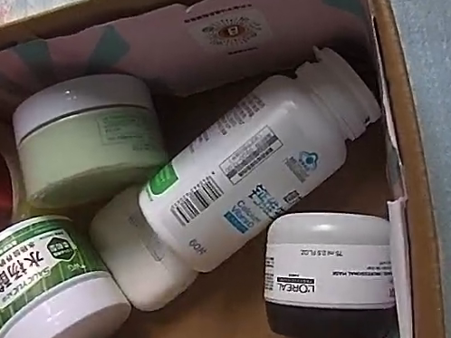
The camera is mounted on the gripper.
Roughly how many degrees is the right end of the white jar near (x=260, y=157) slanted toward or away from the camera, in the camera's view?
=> 1 degree toward the camera
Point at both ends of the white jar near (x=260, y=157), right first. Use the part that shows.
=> (x=358, y=75) and (x=161, y=240)
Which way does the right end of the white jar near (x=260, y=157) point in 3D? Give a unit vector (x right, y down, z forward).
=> (0.76, -0.65, -0.07)
